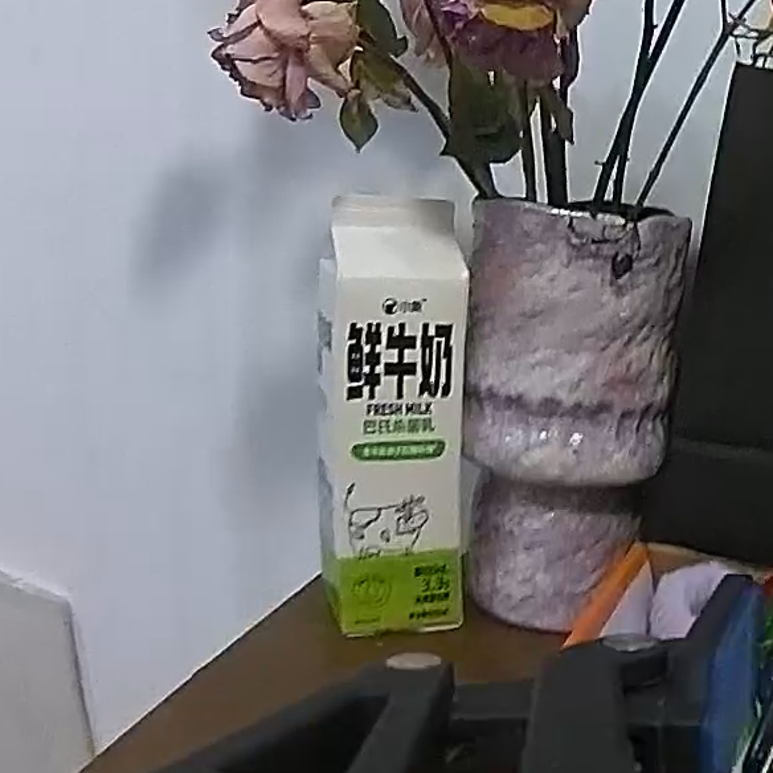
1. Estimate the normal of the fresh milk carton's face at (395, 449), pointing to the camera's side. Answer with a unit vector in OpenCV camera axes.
(0.18, 0.22, -0.96)
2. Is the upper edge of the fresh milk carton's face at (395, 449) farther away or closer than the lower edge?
Closer.
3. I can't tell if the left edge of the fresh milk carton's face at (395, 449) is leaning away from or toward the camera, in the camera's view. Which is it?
Toward.
